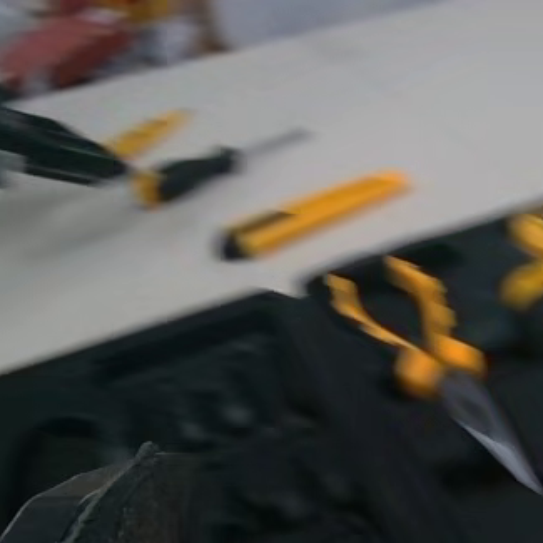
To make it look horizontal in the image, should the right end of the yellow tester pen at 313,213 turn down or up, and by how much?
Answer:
Turn it down by 22 deg
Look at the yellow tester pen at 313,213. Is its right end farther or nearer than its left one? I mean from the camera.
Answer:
Farther
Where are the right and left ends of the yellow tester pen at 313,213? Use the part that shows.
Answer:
406,175 and 220,251
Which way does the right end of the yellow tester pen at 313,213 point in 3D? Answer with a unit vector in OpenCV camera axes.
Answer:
(0.86, -0.38, 0.33)
